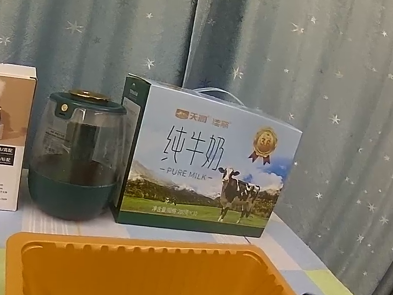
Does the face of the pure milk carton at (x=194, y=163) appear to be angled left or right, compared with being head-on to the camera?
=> right
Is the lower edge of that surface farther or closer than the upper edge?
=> farther
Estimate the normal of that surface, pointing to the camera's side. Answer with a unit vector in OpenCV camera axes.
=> (0.41, 0.29, -0.87)
